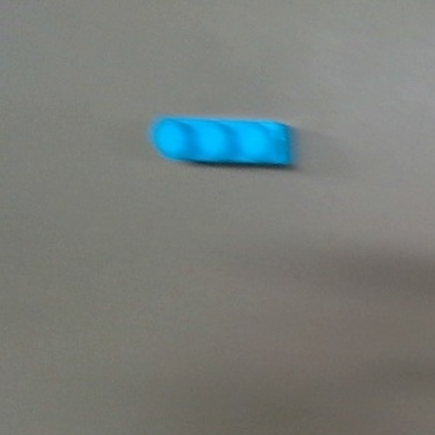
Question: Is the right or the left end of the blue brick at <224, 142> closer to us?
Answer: the right end

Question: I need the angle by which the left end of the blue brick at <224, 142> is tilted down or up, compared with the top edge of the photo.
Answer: 3 degrees up

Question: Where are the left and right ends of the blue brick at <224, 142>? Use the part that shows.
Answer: <150, 138> and <292, 145>

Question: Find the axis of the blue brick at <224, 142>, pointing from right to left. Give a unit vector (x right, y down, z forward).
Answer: x=-0.95, y=0.00, z=0.32

